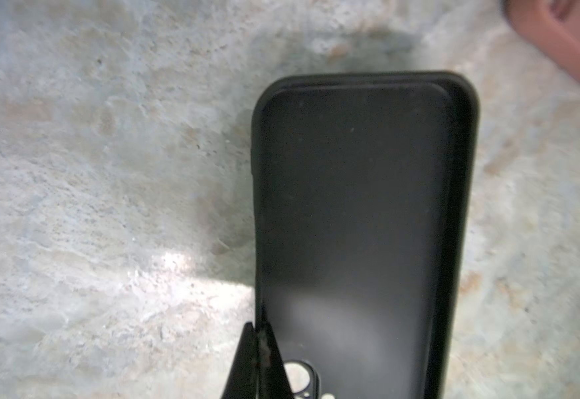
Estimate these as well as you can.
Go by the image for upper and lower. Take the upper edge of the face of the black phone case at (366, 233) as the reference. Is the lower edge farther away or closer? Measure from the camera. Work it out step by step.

Normal (right, down, forward): x=0.14, y=0.24, z=-0.96
Result: Farther away

